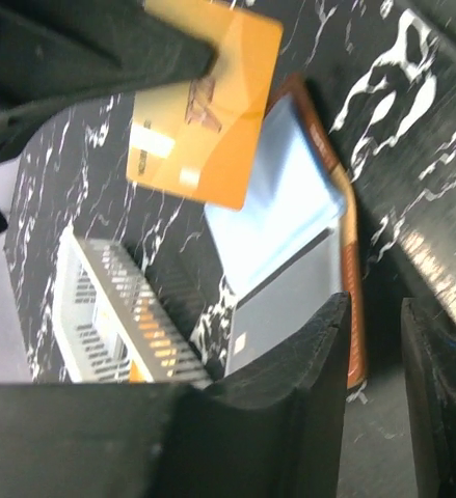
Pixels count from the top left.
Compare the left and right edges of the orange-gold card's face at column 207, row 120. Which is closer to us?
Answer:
right
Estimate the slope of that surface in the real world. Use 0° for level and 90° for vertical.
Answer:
49 degrees
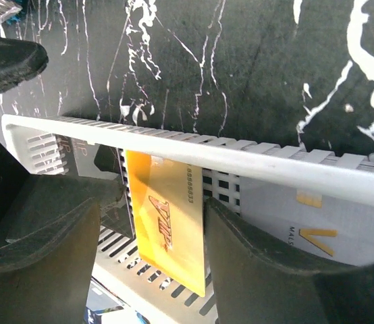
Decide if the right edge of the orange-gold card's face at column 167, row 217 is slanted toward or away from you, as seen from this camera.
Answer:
toward
